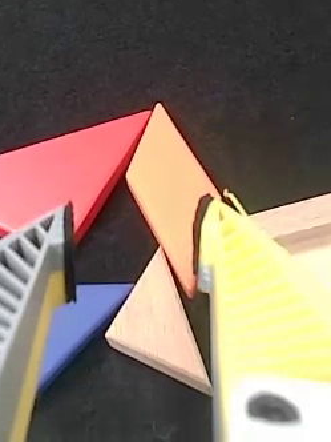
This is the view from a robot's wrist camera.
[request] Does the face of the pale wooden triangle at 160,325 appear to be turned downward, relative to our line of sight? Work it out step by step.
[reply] Normal (right, down, forward): [-0.04, -0.43, -0.90]
Result: No
